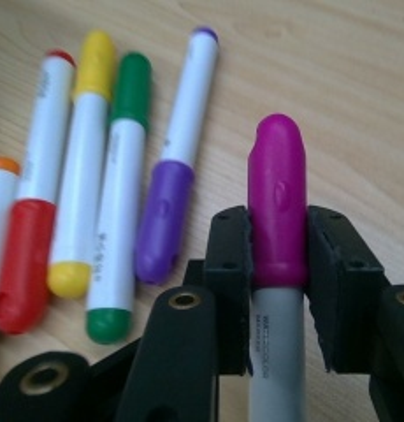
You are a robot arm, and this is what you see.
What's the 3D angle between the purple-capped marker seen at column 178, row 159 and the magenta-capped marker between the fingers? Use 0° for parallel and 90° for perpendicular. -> 11°.
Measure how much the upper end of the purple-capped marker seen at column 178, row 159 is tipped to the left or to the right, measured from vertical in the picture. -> Right by 12°.
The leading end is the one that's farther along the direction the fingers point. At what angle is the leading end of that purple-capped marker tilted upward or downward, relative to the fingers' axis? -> Up by 42°.
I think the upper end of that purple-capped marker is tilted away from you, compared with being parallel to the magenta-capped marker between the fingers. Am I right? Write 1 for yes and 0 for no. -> 1
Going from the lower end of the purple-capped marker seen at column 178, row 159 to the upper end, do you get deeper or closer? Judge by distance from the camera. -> Deeper.
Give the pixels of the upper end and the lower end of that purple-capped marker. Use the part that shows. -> column 206, row 27 and column 151, row 283
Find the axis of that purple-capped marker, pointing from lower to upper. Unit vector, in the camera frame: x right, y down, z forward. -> x=0.14, y=-0.86, z=0.49
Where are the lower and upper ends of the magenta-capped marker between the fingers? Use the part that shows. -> column 282, row 287 and column 273, row 115
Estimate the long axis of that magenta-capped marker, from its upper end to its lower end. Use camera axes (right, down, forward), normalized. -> x=-0.02, y=0.94, z=-0.35
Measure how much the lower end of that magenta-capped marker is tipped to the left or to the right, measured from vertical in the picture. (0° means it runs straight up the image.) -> Right by 3°.
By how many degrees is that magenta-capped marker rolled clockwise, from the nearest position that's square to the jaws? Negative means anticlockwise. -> -2
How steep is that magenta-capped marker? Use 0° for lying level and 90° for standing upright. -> 9°.
